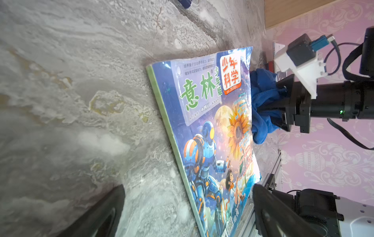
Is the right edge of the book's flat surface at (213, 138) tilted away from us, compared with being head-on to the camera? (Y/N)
Y
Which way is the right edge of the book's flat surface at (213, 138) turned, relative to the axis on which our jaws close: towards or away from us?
away
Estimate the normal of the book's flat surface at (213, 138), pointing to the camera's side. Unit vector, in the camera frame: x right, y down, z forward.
x=0.70, y=0.02, z=-0.71
